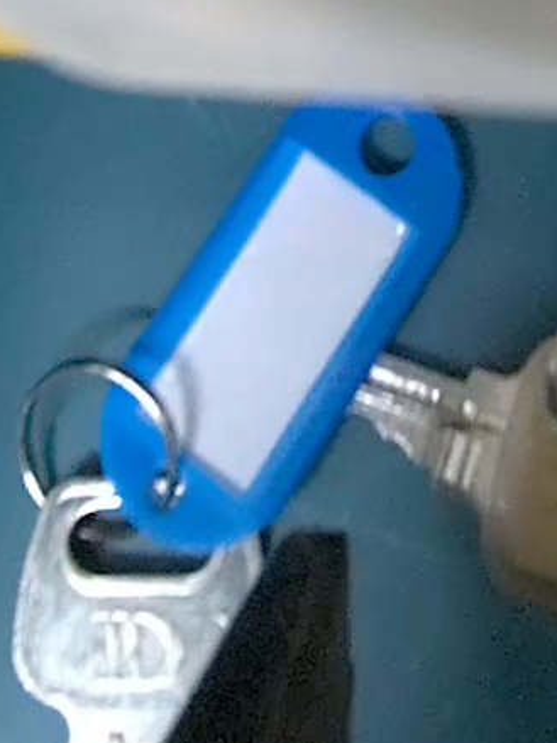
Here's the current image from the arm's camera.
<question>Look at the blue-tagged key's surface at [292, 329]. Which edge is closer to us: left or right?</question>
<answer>the right edge</answer>
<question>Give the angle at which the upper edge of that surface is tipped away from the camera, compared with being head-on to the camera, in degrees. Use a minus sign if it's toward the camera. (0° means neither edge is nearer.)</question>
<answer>-1</answer>
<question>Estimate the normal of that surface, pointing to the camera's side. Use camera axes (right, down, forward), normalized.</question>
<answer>x=-0.23, y=0.05, z=-0.97</answer>
